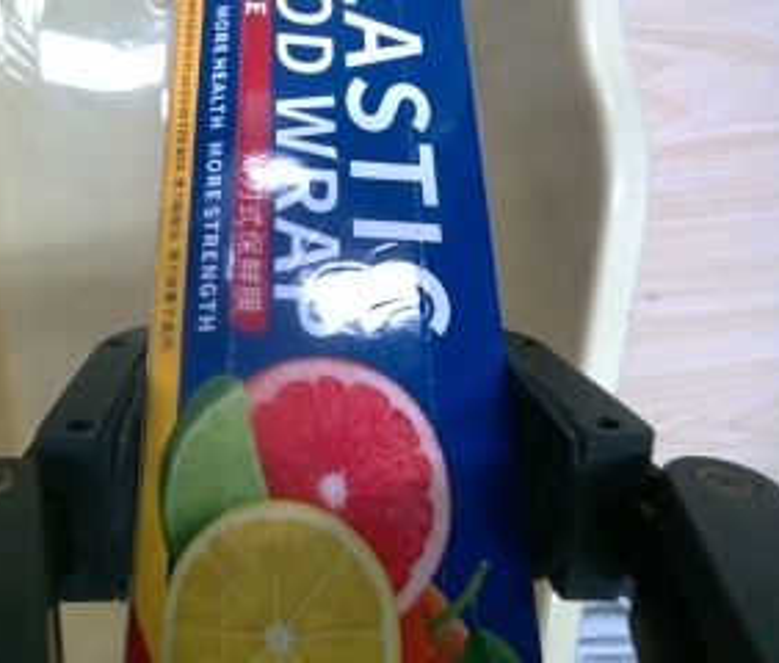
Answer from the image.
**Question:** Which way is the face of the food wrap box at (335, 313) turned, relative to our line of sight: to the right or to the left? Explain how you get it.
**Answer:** Normal (right, down, forward): (0.29, -0.31, -0.90)
Result: to the right

